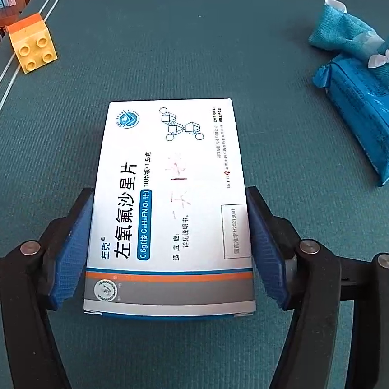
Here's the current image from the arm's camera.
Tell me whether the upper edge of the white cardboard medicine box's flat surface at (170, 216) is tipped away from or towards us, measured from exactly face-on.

Away.

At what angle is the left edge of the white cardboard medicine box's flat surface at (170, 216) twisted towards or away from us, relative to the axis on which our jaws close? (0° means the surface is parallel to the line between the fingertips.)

Away by 2 degrees.

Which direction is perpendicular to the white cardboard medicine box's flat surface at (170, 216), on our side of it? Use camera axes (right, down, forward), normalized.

x=0.04, y=-0.38, z=-0.92

